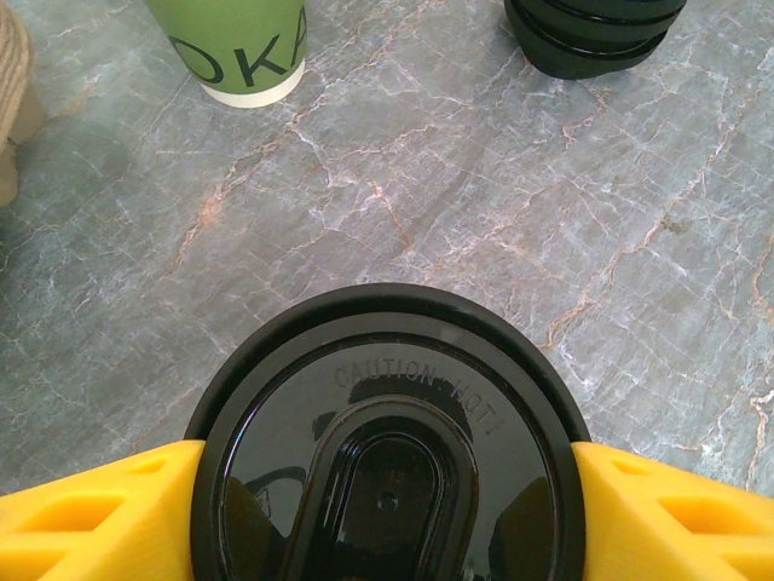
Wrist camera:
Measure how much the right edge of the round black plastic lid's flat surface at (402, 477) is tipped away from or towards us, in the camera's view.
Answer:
2° away from us
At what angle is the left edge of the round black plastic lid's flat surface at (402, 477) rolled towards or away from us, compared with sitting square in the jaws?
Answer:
2° towards us
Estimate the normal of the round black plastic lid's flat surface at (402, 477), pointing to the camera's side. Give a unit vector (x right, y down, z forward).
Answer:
x=0.01, y=-0.30, z=-0.96
